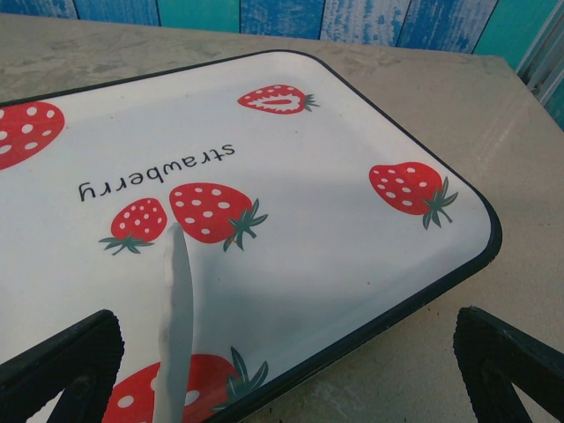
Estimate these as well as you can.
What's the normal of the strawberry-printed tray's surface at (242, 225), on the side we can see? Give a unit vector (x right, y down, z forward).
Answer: [0.07, -0.63, -0.77]
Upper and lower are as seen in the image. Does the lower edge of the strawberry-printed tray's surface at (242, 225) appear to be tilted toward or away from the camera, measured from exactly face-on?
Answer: Toward.
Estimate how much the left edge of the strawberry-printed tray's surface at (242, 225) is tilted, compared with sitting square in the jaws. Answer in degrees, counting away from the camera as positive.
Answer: -5
